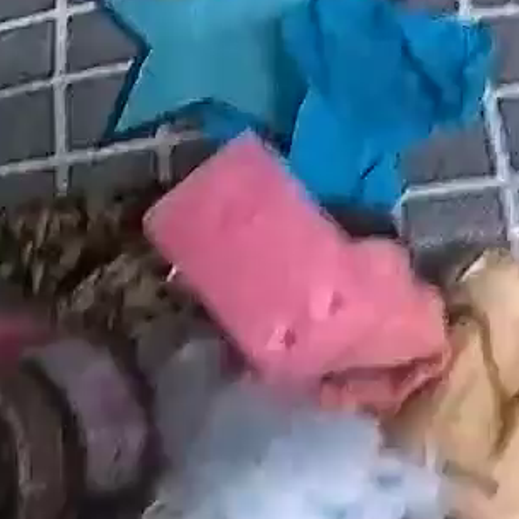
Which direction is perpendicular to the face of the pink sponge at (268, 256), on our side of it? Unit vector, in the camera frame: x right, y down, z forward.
x=-0.08, y=-0.32, z=-0.95
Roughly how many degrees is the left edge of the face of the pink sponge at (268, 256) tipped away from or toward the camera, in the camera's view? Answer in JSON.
{"direction": "away", "degrees": 4}
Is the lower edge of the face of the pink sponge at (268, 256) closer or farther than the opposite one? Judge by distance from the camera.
closer
